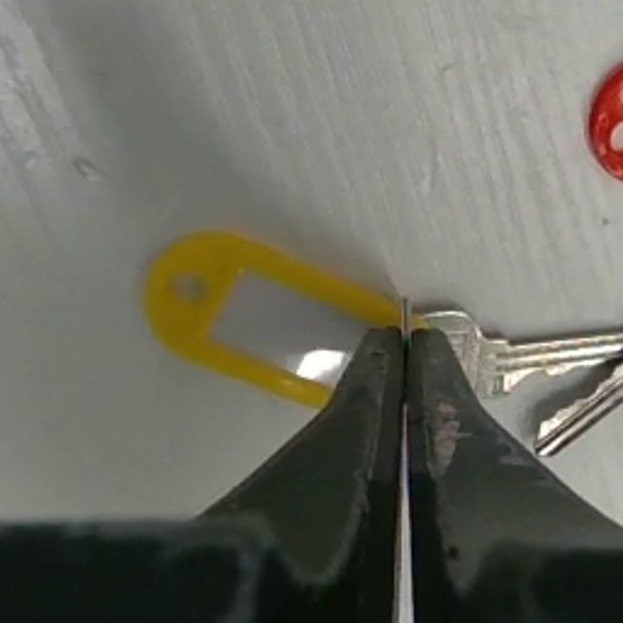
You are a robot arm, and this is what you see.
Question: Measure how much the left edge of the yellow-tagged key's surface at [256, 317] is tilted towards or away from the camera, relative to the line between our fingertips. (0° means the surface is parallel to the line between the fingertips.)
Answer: towards by 14 degrees

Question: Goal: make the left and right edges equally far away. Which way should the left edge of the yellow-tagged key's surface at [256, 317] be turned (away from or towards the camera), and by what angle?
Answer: turn it away from the camera by 6 degrees

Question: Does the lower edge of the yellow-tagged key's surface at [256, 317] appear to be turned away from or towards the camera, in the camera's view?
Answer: away

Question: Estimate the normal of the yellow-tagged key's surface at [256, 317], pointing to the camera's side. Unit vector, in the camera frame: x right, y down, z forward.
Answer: (0.15, 0.44, -0.89)

